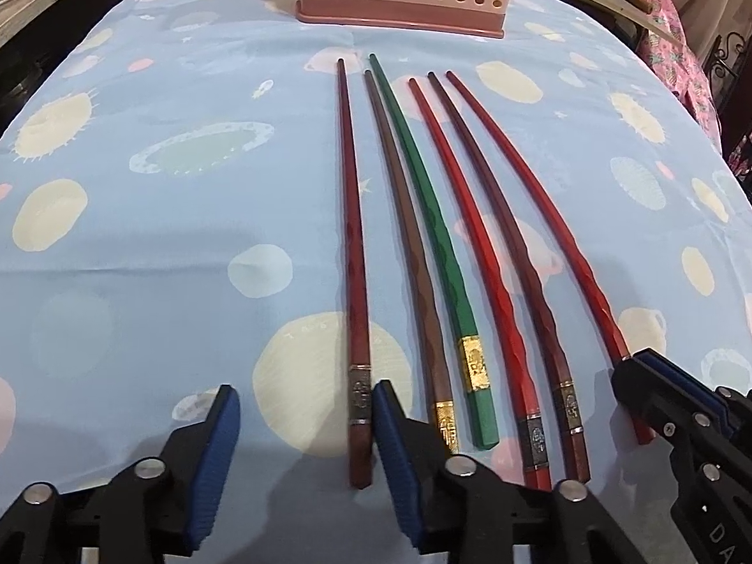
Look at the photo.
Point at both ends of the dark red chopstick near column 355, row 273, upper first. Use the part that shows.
column 340, row 58 and column 360, row 489
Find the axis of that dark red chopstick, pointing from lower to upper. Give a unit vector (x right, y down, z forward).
[-0.06, -0.87, 0.49]
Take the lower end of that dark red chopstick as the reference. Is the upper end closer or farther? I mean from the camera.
Farther.
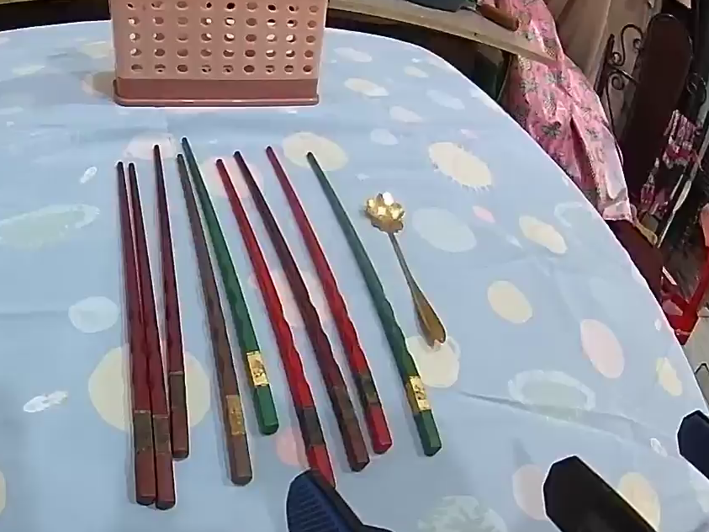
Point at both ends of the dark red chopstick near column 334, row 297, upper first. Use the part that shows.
column 267, row 147 and column 384, row 452
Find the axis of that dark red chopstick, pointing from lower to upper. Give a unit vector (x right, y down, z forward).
[-0.32, -0.68, 0.66]
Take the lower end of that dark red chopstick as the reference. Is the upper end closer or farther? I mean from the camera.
Farther.
